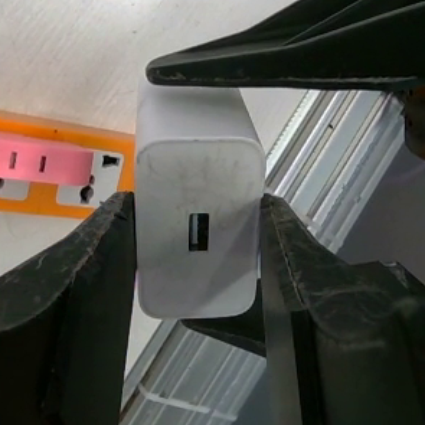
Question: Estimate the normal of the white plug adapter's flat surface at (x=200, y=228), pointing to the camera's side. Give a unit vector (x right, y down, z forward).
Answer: x=0.11, y=0.49, z=-0.86

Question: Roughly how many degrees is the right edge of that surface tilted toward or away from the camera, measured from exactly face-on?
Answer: away by 6°

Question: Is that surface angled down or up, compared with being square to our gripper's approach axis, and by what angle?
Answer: up by 28°

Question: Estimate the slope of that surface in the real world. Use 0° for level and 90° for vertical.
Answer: 23°

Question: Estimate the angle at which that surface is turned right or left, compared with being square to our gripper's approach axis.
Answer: right by 8°

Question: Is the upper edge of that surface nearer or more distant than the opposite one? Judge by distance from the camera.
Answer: nearer

